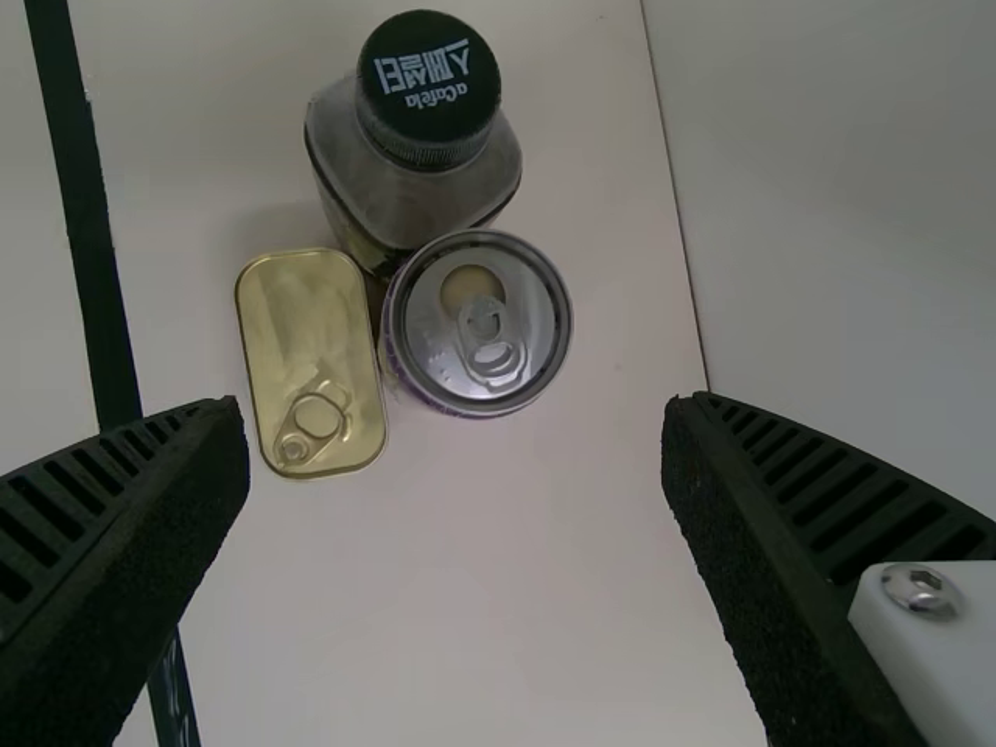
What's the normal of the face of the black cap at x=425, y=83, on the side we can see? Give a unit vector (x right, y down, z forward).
(0.19, -0.01, -0.98)
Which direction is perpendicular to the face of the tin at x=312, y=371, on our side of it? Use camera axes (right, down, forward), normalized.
(0.16, 0.00, -0.99)
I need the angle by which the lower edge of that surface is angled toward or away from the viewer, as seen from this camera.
0°
